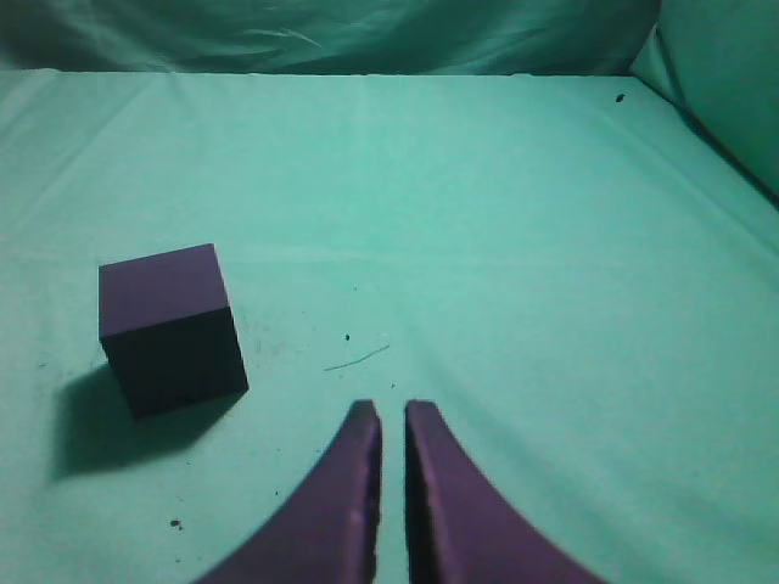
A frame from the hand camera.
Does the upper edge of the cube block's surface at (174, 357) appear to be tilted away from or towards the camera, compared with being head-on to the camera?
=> towards the camera
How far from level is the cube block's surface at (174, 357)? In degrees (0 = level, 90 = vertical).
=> 90°
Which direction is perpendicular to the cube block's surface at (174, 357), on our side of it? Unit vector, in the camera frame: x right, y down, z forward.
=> x=0.38, y=0.58, z=-0.72
